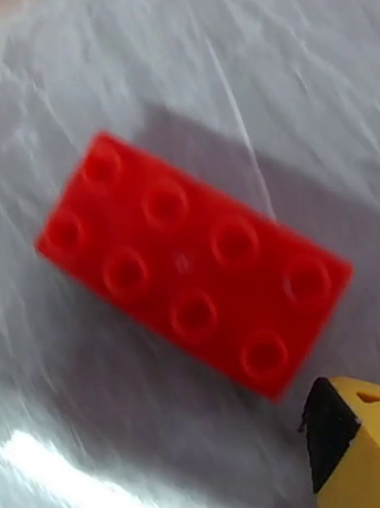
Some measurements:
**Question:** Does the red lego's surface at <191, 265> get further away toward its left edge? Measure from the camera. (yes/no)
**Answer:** Yes.

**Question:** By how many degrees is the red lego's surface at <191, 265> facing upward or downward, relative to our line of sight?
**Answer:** 1° up.

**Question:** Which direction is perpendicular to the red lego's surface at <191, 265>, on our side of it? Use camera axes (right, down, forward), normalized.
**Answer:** (-0.19, -0.04, -0.98)

